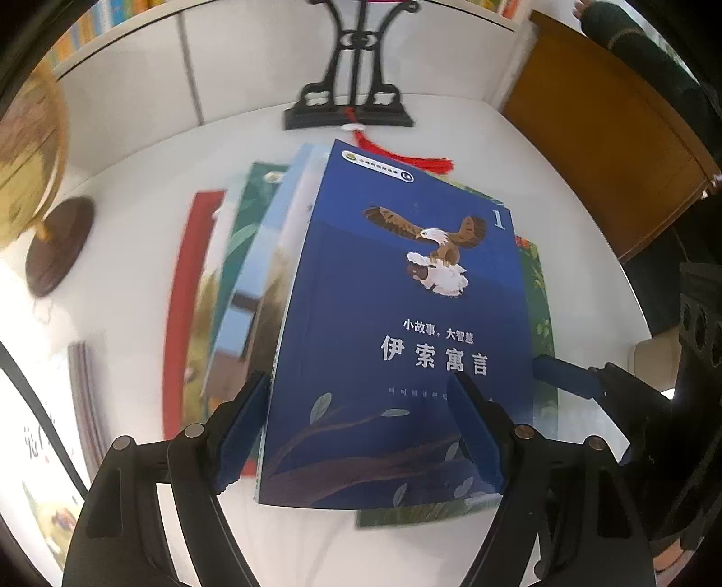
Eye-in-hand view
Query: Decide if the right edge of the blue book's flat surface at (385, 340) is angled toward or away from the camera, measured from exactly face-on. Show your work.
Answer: Normal (right, down, forward): (0.32, -0.42, -0.85)
Result: Away from the camera
